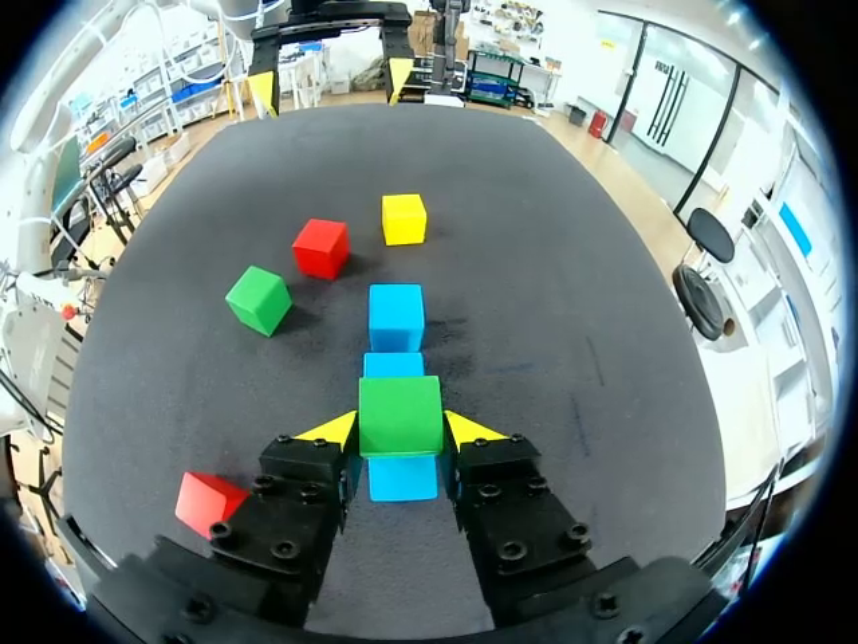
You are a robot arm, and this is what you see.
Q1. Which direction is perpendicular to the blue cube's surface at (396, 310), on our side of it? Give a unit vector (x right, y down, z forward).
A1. [0.10, -0.47, -0.88]

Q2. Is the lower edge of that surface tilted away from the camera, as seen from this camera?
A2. no

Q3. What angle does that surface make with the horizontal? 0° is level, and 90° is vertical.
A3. 2 deg

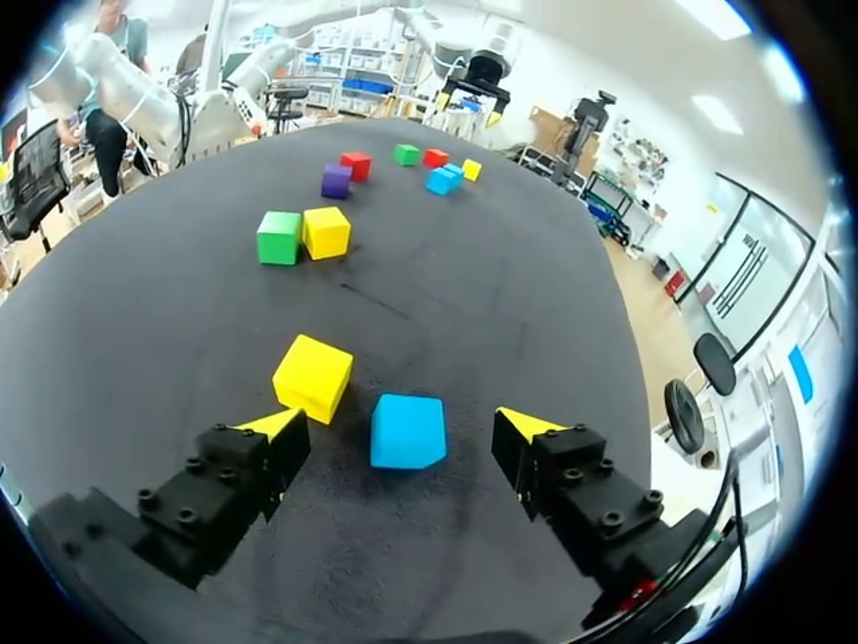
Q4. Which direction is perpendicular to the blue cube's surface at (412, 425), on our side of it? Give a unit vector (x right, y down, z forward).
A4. [0.27, -0.61, -0.74]

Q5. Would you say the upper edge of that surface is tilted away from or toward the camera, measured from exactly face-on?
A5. away

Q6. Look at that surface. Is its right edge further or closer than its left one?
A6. further

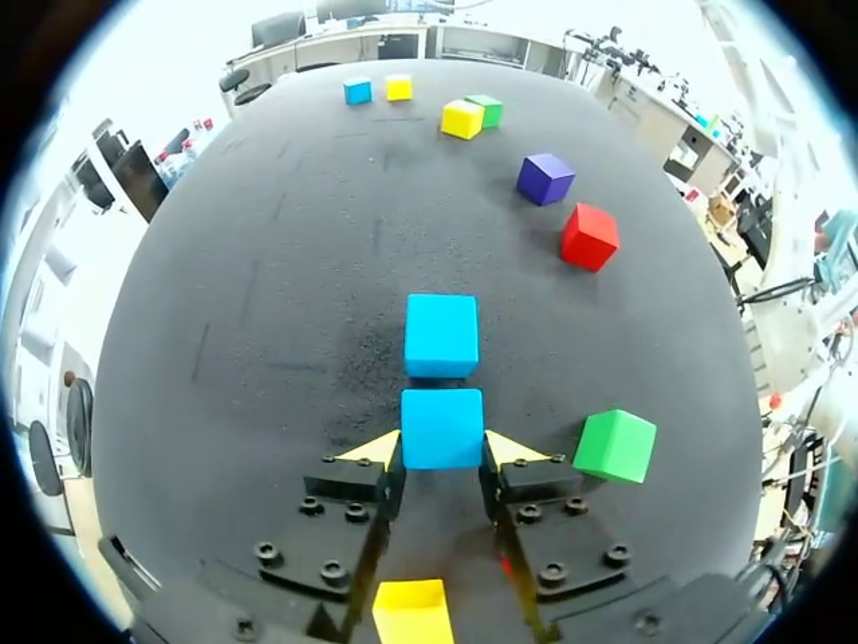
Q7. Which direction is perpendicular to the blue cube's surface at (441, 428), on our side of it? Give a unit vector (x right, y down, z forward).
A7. [0.00, -0.35, -0.93]

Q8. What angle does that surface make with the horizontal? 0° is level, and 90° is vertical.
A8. 4 deg

